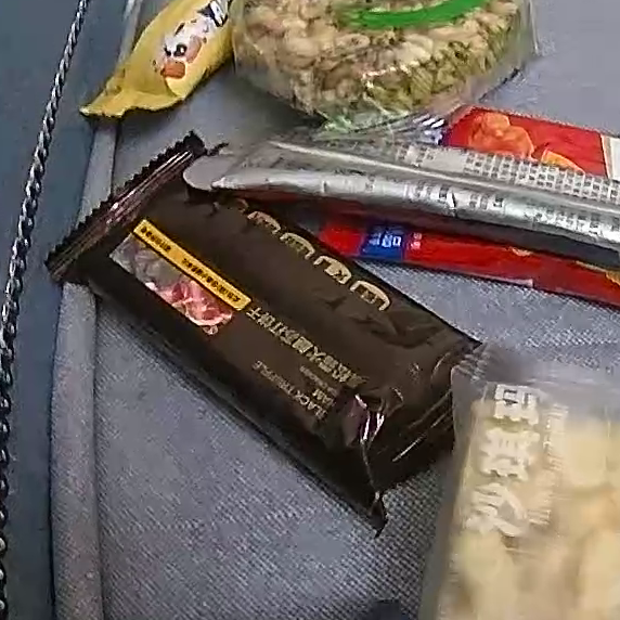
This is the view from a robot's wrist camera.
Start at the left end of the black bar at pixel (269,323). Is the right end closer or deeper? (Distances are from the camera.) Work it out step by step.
Ends: right (449,449); left (93,195)
Axis, left to right (right, down, forward): x=0.74, y=0.51, z=-0.43
Result: closer
